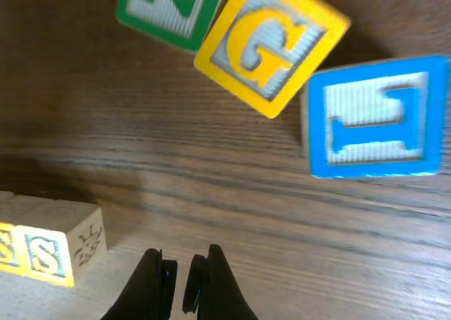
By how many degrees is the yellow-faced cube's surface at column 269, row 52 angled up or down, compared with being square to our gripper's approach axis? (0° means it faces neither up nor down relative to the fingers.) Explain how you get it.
Normal (right, down, forward): (-0.14, 0.30, -0.94)
Fingers: (-0.18, -0.42, 0.89)
Result: Up by 6°.
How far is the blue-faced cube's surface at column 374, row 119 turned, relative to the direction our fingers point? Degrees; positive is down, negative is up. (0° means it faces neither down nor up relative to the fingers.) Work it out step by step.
Normal (right, down, forward): (-0.16, 0.30, -0.94)
Fingers: (-0.18, -0.42, 0.89)
Result: -6
